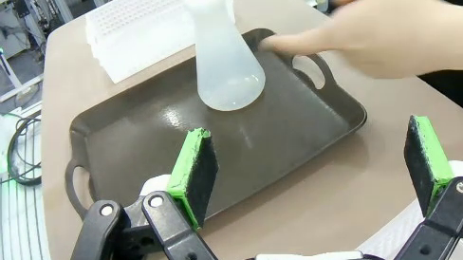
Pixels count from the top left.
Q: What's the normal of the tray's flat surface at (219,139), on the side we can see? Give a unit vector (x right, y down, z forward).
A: x=-0.25, y=-0.62, z=-0.74
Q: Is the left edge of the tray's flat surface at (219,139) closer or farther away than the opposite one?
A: Farther away.
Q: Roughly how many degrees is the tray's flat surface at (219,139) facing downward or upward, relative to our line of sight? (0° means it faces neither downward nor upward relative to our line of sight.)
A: 39° upward.
